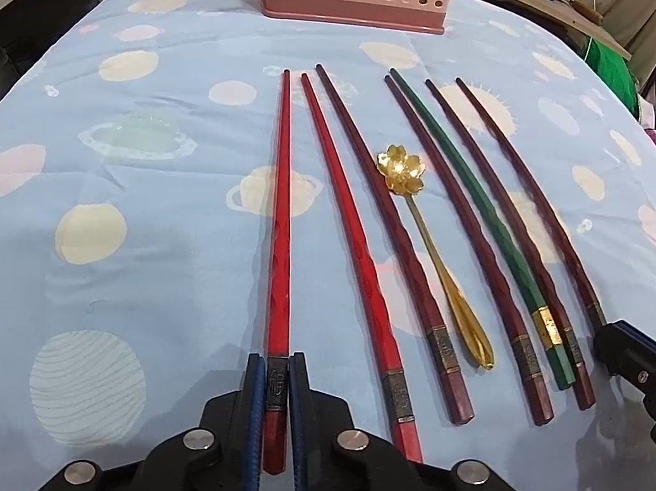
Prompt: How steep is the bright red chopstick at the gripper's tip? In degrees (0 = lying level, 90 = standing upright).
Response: 3°

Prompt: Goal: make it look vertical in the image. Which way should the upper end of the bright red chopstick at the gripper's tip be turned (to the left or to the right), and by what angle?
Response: turn it 2° left

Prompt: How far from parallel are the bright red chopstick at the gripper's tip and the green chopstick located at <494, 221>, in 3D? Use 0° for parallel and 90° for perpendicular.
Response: 13°

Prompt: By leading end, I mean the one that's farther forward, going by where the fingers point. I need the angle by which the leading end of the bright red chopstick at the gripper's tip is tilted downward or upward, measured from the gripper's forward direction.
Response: 39° up

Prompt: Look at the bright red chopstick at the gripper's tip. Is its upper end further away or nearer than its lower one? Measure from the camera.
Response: further away

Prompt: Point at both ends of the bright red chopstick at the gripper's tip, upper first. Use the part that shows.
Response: <285, 70> and <273, 474>

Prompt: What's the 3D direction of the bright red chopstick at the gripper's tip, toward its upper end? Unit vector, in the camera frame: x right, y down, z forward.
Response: x=-0.05, y=-0.78, z=0.62

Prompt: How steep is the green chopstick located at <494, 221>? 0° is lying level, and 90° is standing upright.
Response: 0°

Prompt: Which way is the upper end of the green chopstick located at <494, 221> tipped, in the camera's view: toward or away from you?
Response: away

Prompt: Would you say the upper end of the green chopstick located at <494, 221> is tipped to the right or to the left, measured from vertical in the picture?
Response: left

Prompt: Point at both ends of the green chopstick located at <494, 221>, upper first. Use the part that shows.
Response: <390, 69> and <569, 387>

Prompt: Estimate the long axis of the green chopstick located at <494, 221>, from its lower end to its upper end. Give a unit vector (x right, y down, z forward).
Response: x=-0.25, y=-0.81, z=0.53

